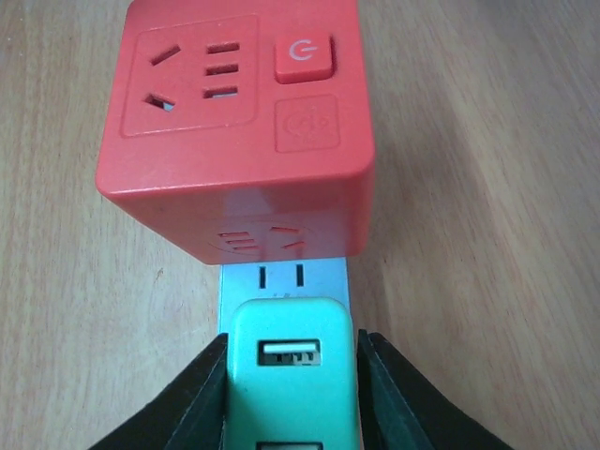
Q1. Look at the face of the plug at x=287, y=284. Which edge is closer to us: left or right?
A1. Right.

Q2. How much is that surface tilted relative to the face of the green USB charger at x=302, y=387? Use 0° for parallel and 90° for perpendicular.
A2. 1°.

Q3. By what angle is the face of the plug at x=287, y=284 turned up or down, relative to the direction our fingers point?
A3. 41° up.

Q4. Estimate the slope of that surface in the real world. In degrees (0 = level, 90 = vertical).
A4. 5°.

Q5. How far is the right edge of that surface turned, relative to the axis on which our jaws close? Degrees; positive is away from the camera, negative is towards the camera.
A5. -7

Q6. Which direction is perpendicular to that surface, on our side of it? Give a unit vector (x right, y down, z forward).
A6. x=-0.13, y=-0.26, z=-0.96

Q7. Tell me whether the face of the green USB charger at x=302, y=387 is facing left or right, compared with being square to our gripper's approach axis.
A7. Left.

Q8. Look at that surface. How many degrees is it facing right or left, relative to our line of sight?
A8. 6° left.

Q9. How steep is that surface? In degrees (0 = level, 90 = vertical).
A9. 5°.

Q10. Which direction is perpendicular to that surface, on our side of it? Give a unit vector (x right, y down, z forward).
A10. x=-0.11, y=-0.27, z=-0.96

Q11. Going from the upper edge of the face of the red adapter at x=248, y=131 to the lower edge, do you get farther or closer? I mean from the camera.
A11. Closer.

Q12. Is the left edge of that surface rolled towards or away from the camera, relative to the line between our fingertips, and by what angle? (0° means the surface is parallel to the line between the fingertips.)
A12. 8° away.

